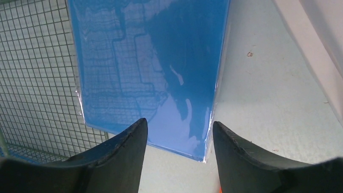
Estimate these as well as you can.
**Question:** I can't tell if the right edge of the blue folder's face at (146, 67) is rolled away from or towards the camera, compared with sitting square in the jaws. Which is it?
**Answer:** Towards the camera

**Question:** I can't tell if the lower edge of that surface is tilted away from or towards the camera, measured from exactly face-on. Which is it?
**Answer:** Away from the camera

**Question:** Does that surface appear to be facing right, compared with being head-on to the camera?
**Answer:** No

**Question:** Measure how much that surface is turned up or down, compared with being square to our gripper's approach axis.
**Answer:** 31 deg up

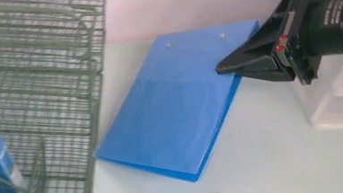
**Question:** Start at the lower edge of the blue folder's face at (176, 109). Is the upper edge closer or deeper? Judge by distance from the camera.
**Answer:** Deeper

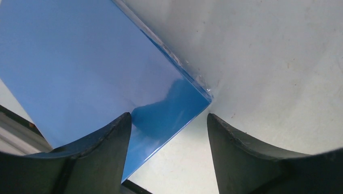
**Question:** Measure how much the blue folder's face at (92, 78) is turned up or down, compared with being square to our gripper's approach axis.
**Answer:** 40 deg up

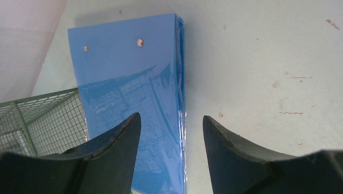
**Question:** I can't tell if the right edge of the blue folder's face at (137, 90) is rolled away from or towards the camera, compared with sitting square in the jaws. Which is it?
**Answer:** Towards the camera

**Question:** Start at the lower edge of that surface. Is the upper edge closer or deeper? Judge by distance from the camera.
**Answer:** Closer

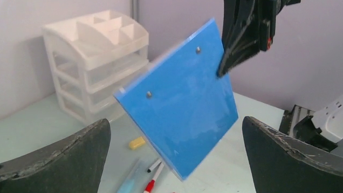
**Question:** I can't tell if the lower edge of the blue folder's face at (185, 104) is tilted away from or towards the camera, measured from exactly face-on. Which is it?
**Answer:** Away from the camera

